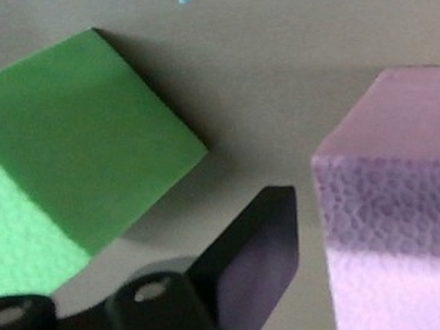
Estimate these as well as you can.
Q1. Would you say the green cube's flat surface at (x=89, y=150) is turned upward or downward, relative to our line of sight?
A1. up

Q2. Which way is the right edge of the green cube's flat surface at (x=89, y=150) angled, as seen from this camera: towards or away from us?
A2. away

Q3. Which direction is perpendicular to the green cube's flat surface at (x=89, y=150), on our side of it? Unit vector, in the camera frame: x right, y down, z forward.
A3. x=0.56, y=-0.47, z=-0.68

